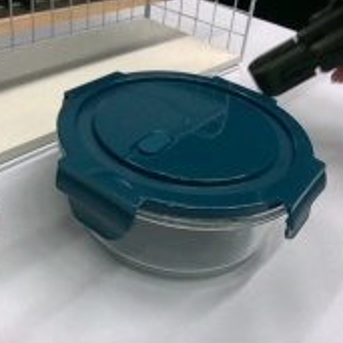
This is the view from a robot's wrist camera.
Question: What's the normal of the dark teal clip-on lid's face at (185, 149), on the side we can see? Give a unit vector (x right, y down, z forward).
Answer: (0.14, -0.79, -0.60)

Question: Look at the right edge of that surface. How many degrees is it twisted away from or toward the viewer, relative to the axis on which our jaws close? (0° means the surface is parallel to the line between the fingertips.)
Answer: Away by 7°.

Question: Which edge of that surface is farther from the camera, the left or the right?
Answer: Right.

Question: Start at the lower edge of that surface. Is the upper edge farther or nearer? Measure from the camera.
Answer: Farther.

